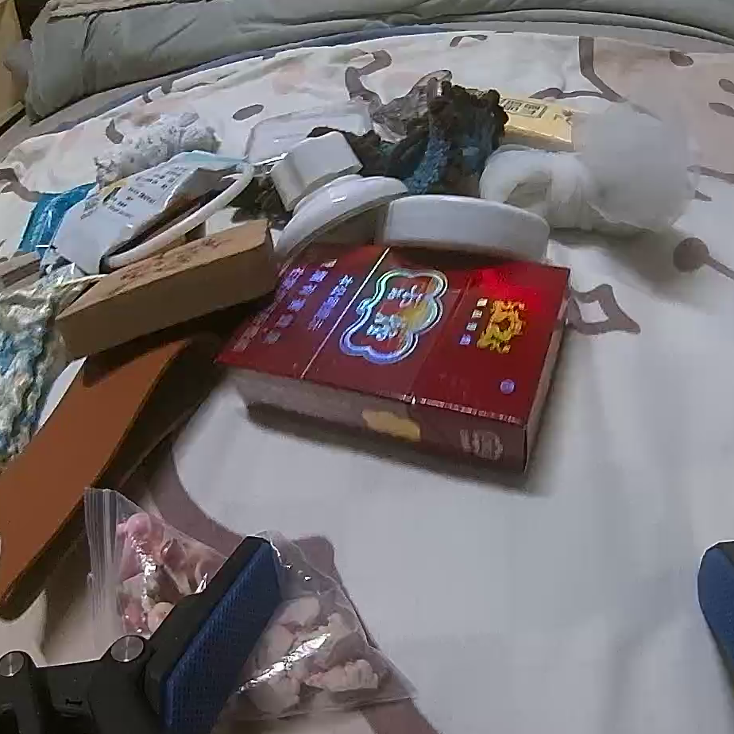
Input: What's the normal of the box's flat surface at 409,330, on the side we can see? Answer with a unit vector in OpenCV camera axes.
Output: (-0.24, -0.65, -0.72)
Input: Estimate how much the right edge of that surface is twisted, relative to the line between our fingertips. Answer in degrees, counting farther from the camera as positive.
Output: -3
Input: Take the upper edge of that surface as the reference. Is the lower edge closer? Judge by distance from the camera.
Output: yes
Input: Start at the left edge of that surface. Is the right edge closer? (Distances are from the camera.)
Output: yes
